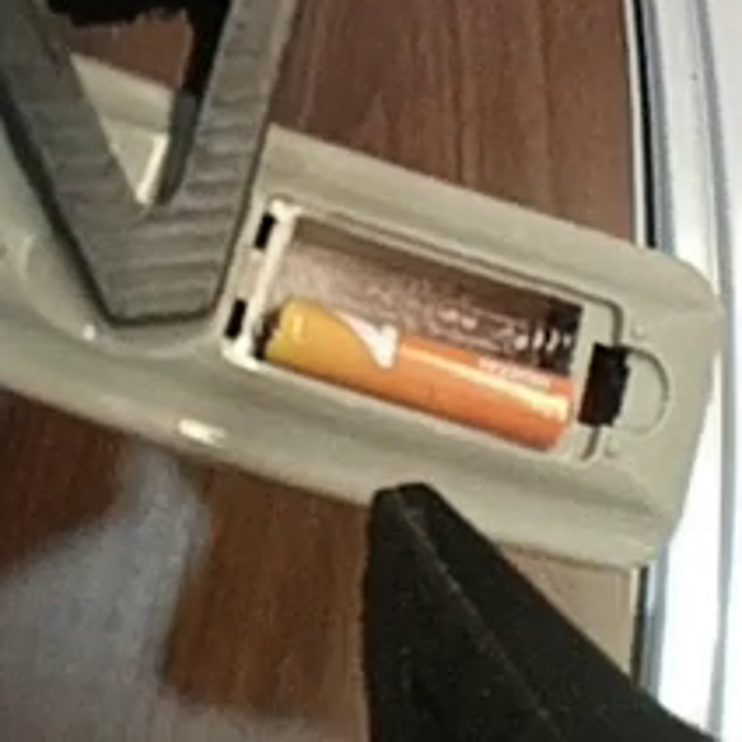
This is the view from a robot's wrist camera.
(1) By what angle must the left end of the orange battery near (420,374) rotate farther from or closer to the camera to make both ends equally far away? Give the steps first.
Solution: Ends: left (270,327); right (571,419)
Axis, right to left (right, down, forward): [-0.94, -0.31, -0.15]
Result: turn it 11° farther from the camera
